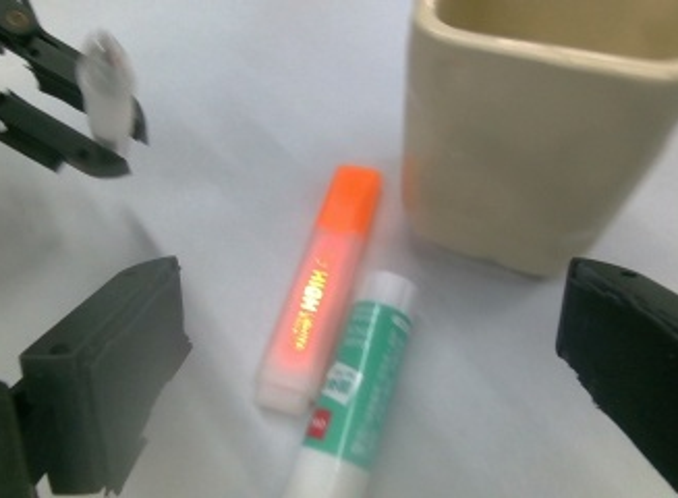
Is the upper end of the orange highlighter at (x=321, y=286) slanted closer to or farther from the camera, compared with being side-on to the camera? Farther from the camera.
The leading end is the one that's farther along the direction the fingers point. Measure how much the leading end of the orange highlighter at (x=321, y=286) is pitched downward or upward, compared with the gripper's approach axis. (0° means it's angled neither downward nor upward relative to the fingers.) 41 degrees upward.
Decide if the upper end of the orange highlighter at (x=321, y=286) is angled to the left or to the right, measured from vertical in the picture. To the right.
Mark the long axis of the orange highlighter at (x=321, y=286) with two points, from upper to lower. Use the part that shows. (x=363, y=166) and (x=278, y=412)
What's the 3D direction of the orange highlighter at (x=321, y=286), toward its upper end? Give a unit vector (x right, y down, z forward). (0.28, -0.82, 0.50)
